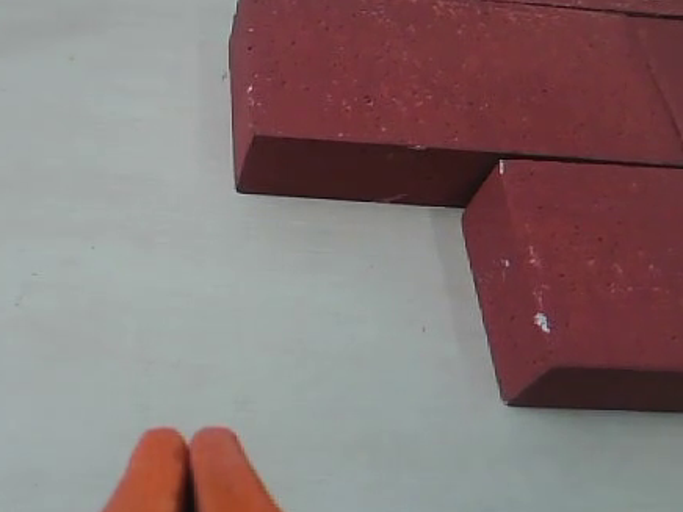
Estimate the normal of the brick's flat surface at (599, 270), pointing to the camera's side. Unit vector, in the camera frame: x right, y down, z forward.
x=0.29, y=-0.53, z=-0.80

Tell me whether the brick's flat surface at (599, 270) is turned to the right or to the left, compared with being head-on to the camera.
To the right

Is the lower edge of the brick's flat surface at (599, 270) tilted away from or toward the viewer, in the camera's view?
Toward the viewer

